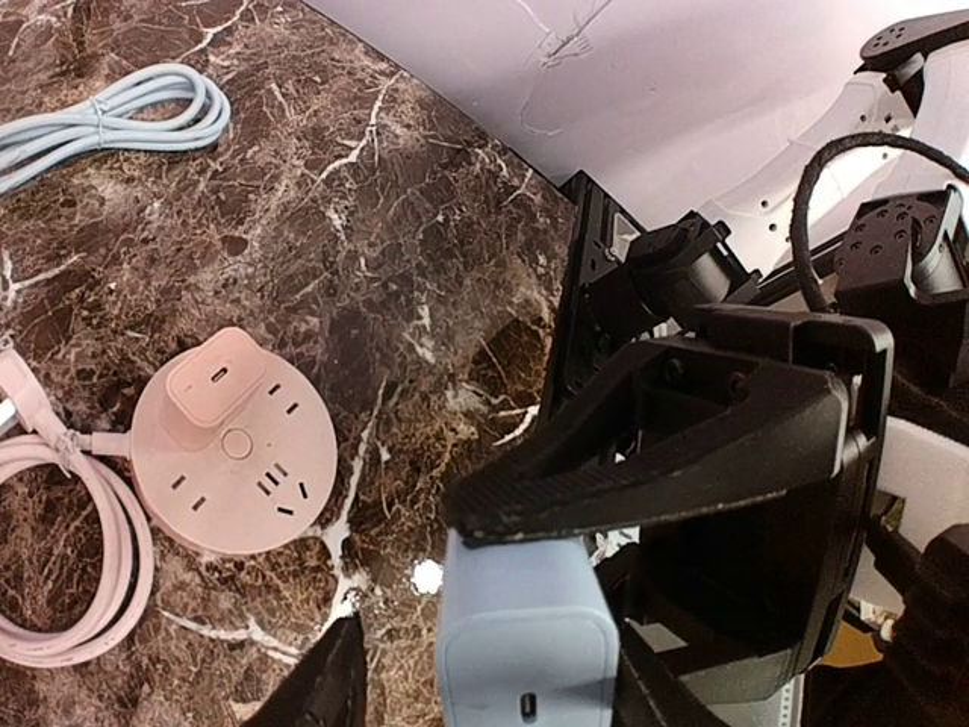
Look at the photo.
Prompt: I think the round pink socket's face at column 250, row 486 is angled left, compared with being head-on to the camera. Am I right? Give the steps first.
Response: Normal (right, down, forward): (0.60, -0.37, -0.71)
Result: No

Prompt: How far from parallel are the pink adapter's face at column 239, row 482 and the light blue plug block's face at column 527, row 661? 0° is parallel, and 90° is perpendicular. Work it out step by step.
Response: Normal (right, down, forward): (0.61, -0.37, -0.71)
Other normal: (0.02, 0.18, -0.98)
Result: 51°

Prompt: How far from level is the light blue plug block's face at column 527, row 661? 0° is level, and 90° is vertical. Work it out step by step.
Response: Normal (right, down, forward): (0.02, 0.18, -0.98)
Up: (0.60, -0.37, -0.71)
Result: 50°

